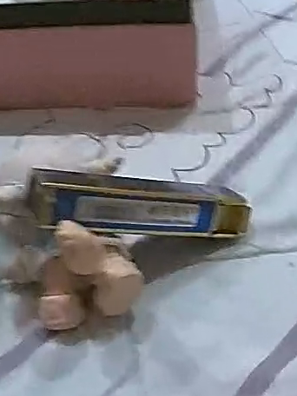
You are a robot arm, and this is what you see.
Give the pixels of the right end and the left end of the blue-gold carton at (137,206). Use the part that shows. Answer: (249,219) and (25,191)
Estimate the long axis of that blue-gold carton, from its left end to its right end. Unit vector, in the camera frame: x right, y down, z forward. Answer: (0.90, 0.12, 0.42)
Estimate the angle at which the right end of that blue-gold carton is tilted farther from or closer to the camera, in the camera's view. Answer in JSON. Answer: {"direction": "farther", "degrees": 25}
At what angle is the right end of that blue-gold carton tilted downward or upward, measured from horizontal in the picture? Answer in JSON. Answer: {"direction": "down", "degrees": 7}
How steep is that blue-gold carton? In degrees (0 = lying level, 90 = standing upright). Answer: 24 degrees.
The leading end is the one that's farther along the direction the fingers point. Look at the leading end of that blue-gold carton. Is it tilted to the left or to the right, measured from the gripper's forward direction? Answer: Right.
